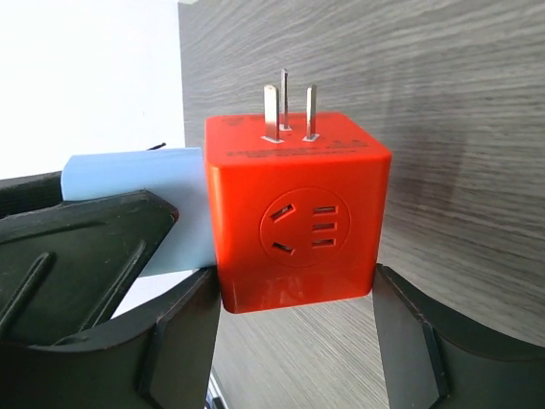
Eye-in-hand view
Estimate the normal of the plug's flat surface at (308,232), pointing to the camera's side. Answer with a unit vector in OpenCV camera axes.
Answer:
[0.13, 0.44, -0.89]
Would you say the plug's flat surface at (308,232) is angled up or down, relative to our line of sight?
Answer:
down
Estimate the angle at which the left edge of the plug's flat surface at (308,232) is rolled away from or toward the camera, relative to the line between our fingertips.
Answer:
12 degrees toward
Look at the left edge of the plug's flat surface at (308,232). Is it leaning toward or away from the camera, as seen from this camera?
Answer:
toward
